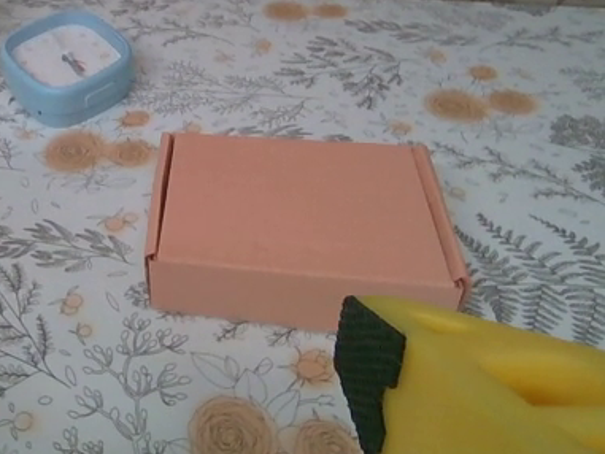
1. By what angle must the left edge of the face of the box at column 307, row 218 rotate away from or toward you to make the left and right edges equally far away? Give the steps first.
Normal (right, down, forward): (0.11, -0.67, -0.73)
Result: turn it 9 deg away from me
